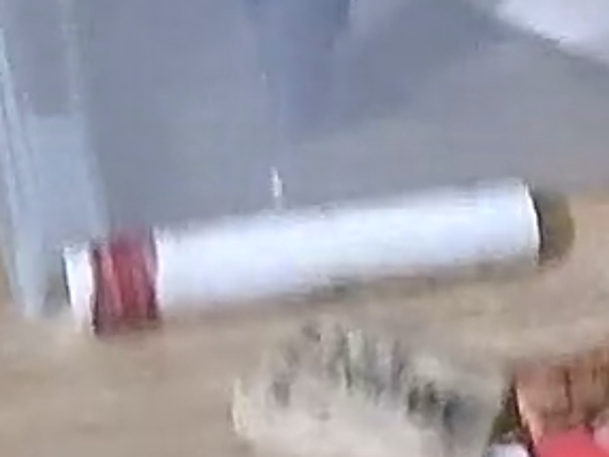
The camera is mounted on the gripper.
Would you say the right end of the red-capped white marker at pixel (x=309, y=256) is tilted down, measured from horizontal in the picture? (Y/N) N
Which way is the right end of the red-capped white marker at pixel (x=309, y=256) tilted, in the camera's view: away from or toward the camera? away
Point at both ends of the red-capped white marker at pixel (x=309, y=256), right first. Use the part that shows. (x=563, y=218) and (x=56, y=296)
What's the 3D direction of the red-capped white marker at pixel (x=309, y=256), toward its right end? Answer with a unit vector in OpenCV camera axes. x=0.98, y=-0.14, z=0.14
